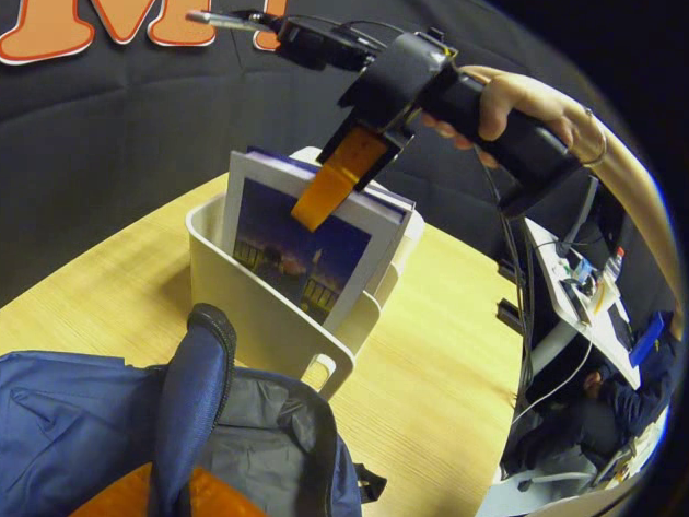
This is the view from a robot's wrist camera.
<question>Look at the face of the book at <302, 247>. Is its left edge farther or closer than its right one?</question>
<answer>Farther</answer>
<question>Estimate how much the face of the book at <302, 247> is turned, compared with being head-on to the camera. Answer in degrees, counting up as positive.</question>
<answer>-28</answer>
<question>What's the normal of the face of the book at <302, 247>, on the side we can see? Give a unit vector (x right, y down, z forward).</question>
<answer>x=-0.41, y=0.42, z=-0.81</answer>
